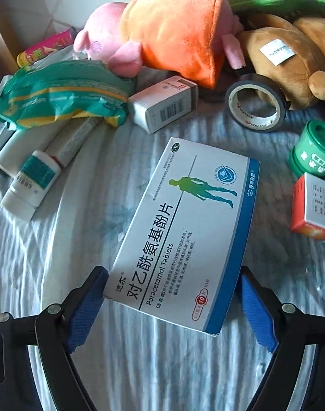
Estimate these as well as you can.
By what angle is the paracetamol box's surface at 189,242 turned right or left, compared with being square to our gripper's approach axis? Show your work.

Normal (right, down, forward): [-0.09, -0.40, -0.91]
Fingers: [0.04, -0.21, 0.98]
Result: left by 4°

